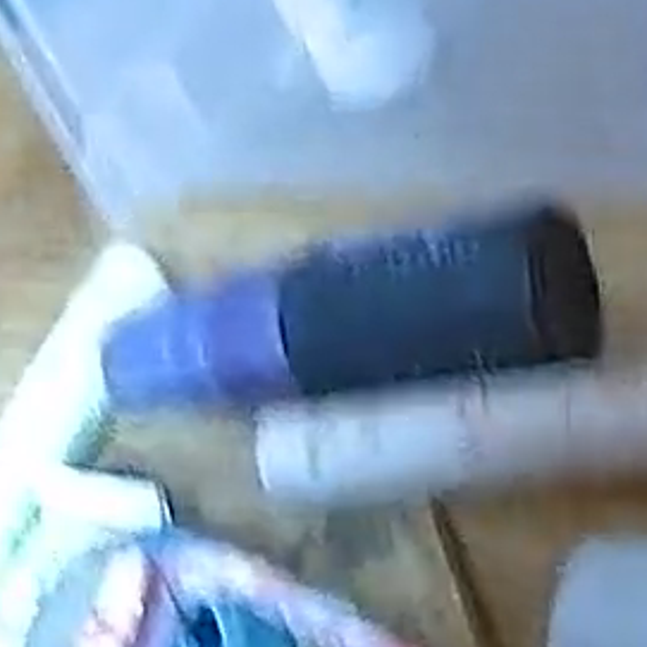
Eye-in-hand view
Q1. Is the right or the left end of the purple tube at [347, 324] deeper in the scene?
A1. left

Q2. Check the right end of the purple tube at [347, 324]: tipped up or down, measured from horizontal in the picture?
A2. up

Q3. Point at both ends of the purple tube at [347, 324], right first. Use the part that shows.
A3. [597, 277] and [100, 372]

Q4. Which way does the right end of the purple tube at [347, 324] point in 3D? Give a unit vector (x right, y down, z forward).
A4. (0.81, -0.15, -0.57)

